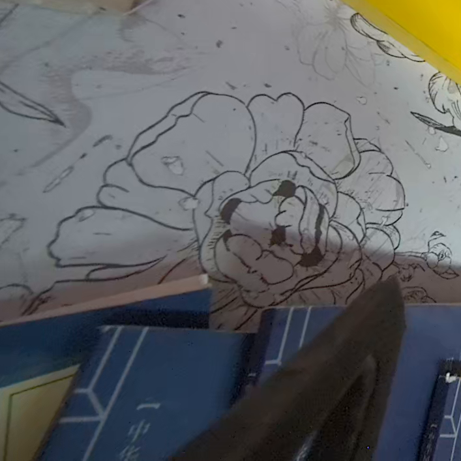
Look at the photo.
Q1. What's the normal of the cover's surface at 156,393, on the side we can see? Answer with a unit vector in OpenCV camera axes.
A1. (0.17, -0.10, -0.98)

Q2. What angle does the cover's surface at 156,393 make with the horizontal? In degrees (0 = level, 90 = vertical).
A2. 4°.

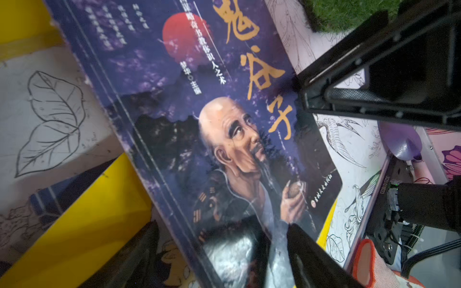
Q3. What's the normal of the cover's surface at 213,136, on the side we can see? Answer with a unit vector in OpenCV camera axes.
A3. (0.52, -0.20, -0.83)

